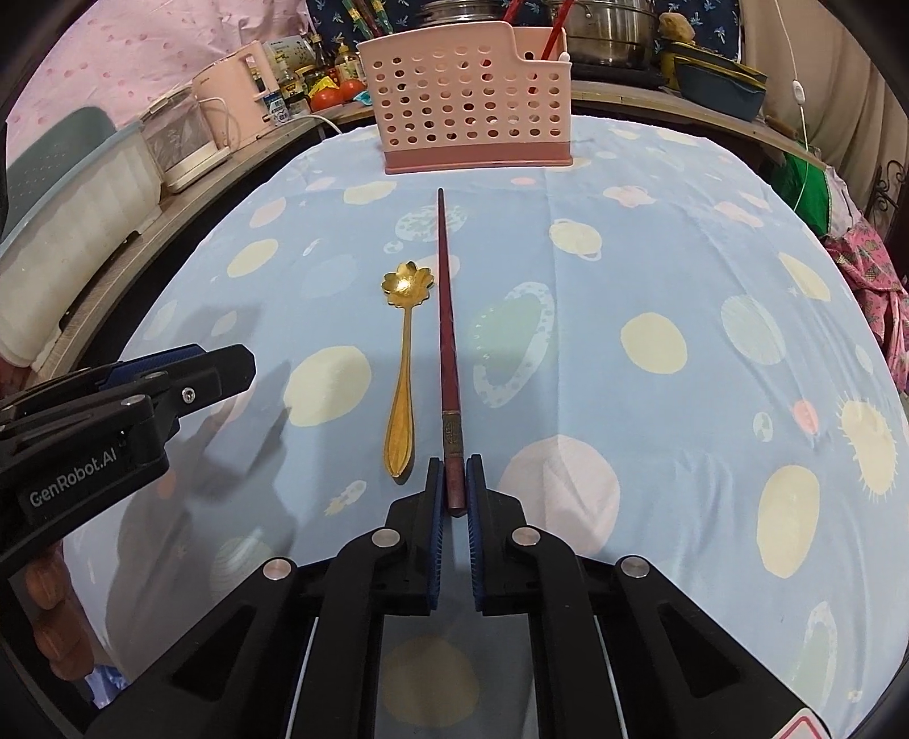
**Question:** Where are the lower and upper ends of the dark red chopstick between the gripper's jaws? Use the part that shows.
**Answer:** <456, 517> and <440, 188>

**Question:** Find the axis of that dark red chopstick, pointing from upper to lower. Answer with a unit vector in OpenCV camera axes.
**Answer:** [0.05, 0.80, -0.60]

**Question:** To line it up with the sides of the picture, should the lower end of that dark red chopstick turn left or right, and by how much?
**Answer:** turn it left by 3 deg

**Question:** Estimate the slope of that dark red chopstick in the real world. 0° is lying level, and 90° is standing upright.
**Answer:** 1 deg

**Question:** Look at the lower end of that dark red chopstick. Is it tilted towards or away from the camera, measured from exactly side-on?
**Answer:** towards

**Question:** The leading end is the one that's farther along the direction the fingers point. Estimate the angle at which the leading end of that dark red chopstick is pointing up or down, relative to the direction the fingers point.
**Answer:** up by 40 deg

